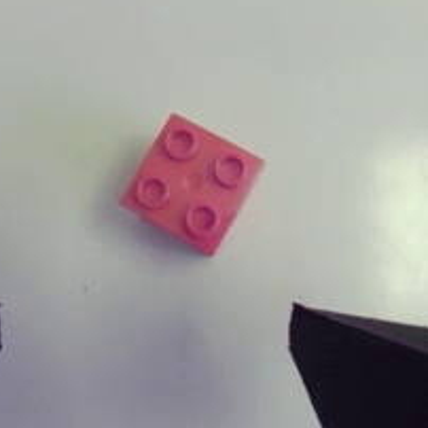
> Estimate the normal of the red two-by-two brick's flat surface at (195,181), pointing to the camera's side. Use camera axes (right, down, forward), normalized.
[-0.06, -0.10, -0.99]
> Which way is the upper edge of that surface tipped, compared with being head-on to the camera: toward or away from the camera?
Away from the camera.
